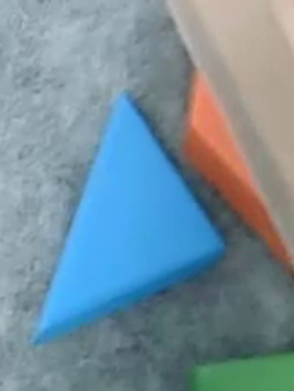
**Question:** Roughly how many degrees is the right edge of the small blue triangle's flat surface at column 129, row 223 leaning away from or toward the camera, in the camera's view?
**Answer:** Away by 1 degree

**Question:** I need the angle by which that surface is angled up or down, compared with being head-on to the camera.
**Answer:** Up by 19 degrees

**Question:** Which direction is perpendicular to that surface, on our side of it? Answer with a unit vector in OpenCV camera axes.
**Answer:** (0.03, -0.35, -0.94)

